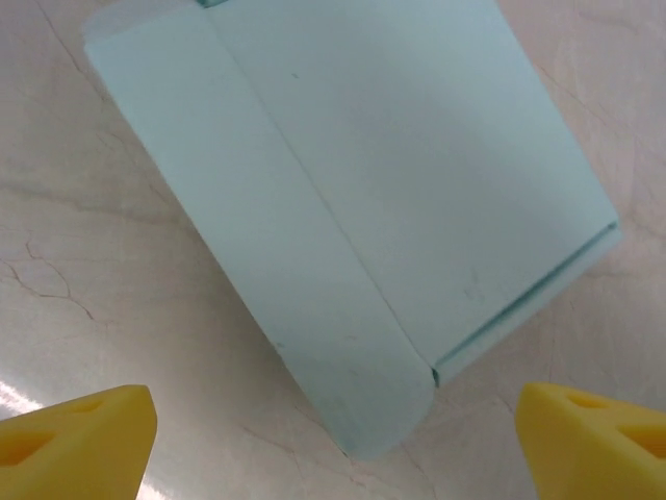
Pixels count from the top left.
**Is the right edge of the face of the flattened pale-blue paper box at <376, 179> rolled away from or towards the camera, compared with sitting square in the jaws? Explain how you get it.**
Normal (right, down, forward): [0.26, -0.11, -0.96]
Line between the fingertips: [1.00, -0.01, 0.00]
Result: away from the camera

